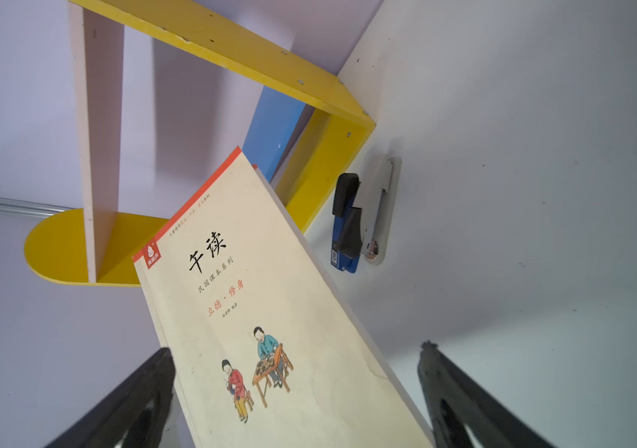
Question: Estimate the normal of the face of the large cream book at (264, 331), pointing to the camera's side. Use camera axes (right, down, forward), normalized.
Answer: [-0.39, -0.19, -0.90]

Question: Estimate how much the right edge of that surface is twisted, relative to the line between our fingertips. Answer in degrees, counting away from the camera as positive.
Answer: -28

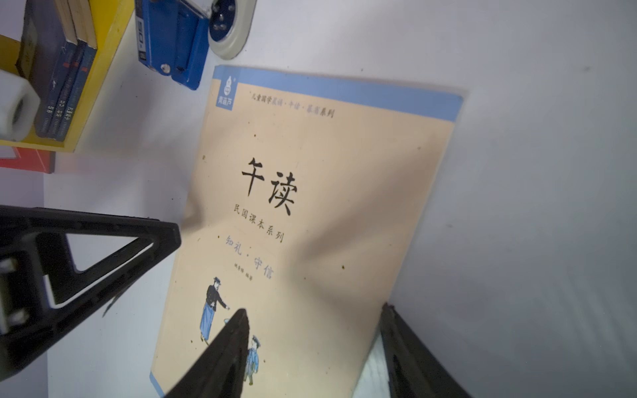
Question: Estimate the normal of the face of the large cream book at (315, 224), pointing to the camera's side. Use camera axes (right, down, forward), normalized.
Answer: [-0.51, 0.02, -0.86]

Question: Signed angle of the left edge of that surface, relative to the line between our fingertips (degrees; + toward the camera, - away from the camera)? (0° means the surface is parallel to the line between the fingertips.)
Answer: -32

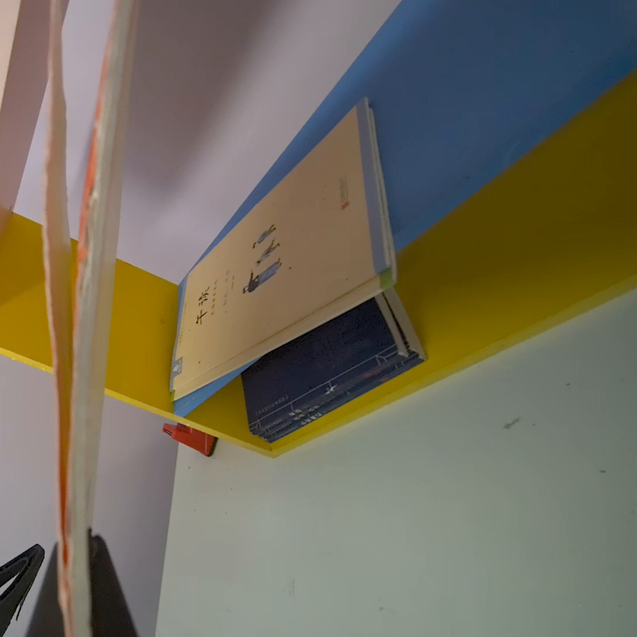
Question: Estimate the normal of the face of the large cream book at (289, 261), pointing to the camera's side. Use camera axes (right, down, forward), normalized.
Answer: [-0.71, -0.32, -0.63]

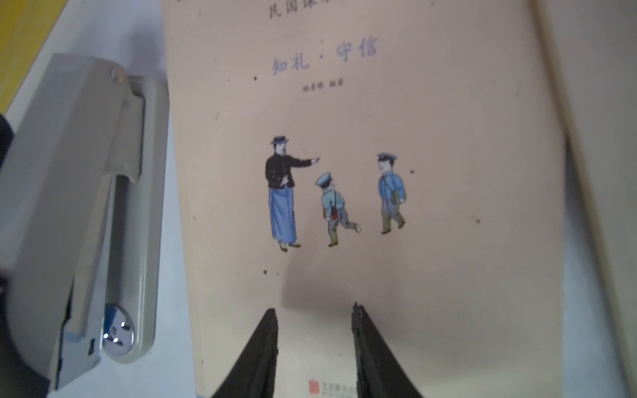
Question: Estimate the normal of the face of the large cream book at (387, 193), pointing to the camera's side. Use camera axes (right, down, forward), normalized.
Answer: [-0.24, 0.08, -0.97]

